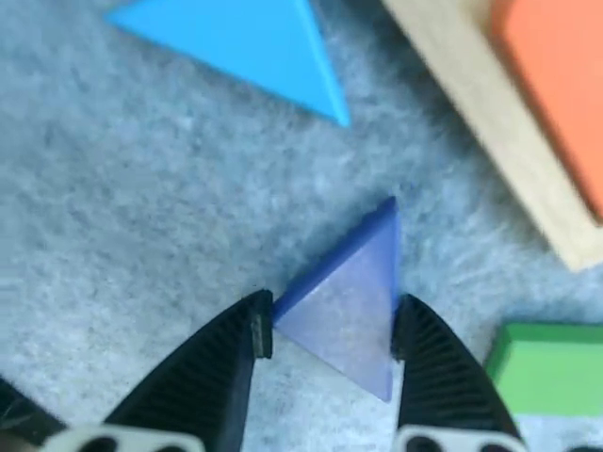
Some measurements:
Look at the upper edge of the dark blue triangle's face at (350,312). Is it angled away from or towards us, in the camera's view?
Towards.
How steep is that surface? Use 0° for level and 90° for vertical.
6°.
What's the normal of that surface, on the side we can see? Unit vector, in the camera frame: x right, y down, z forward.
[-0.08, 0.49, -0.87]
